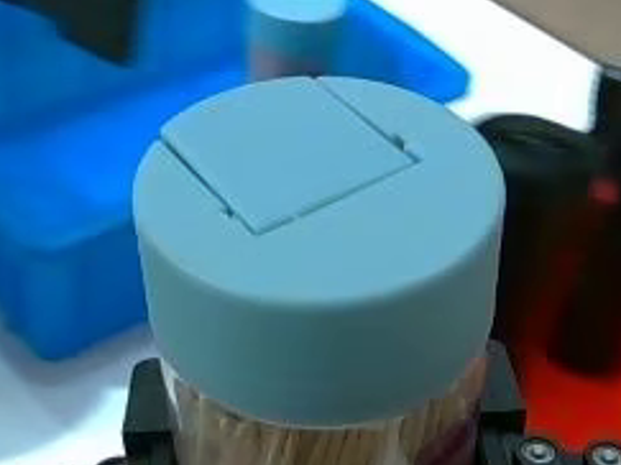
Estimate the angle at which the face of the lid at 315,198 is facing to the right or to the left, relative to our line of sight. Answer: 2 deg right
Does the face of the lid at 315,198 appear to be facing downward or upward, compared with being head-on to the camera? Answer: Up
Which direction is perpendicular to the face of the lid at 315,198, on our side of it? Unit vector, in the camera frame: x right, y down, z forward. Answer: x=0.02, y=-0.74, z=-0.67
